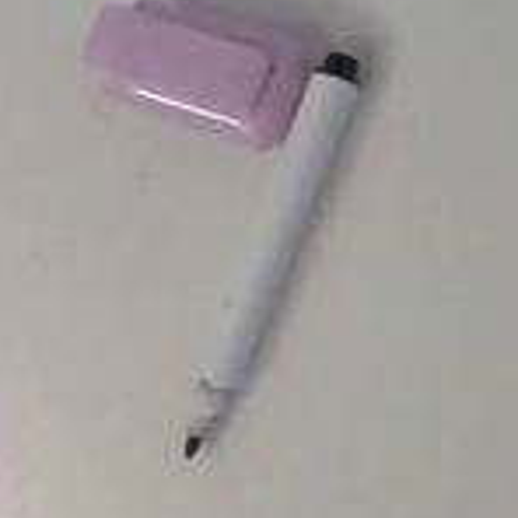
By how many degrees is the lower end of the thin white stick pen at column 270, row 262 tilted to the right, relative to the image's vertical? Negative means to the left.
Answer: -21
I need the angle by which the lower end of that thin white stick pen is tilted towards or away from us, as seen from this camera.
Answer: Away by 1°.
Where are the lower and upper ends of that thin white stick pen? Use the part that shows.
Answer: column 196, row 459 and column 348, row 55
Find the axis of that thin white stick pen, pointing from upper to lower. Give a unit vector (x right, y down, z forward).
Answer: (-0.34, 0.94, 0.02)
